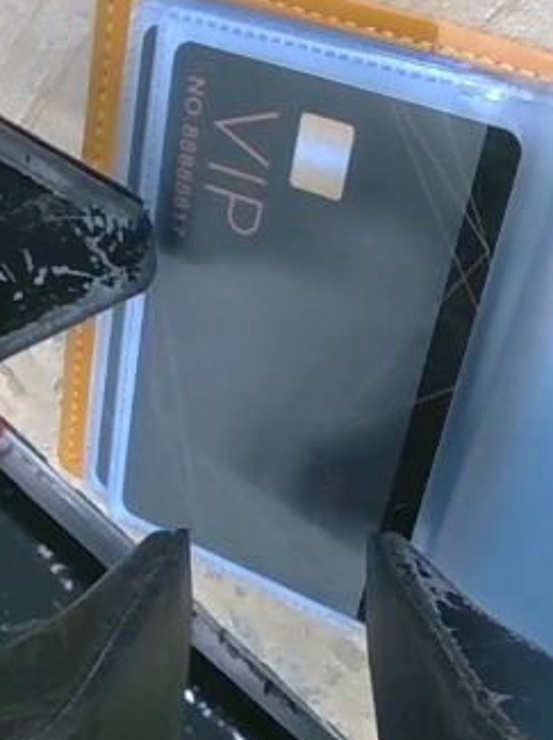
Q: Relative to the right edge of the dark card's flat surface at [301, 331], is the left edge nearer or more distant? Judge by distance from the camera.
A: more distant
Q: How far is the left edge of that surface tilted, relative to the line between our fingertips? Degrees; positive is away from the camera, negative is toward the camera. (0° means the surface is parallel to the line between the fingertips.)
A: 28
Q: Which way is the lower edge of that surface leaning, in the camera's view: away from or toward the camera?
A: away from the camera
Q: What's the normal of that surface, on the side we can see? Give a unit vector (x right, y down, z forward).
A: [-0.48, 0.31, -0.82]
